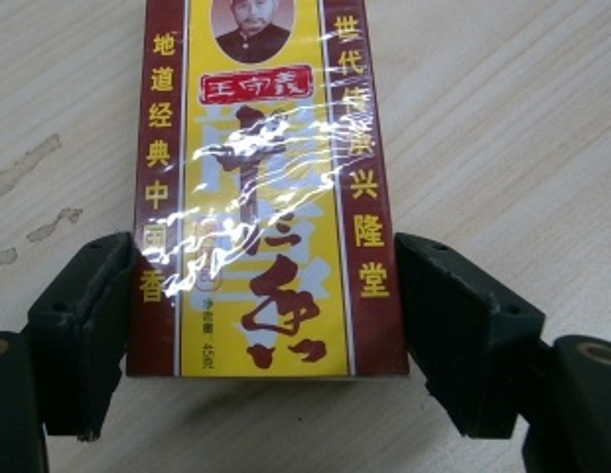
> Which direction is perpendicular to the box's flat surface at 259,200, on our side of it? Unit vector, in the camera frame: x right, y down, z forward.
x=0.09, y=-0.27, z=-0.96
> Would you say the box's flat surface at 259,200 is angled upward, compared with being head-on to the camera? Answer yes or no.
yes
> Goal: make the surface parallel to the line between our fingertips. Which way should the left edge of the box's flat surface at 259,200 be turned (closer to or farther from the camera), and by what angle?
turn it closer to the camera by 5 deg
